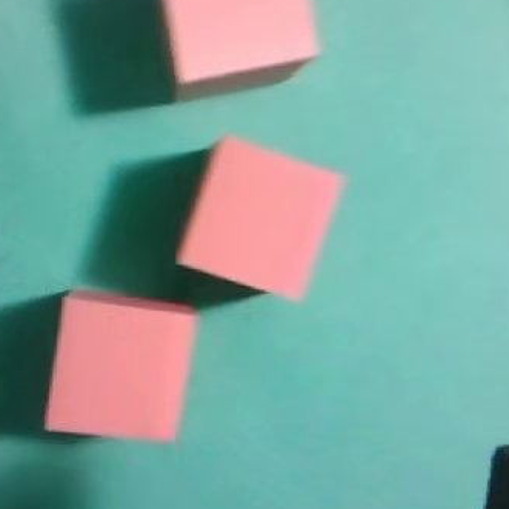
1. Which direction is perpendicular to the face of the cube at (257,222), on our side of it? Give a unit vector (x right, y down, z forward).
(0.13, 0.08, -0.99)
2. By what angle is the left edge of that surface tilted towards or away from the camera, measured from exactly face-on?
7° towards the camera
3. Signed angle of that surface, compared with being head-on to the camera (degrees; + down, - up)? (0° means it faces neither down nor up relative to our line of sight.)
2
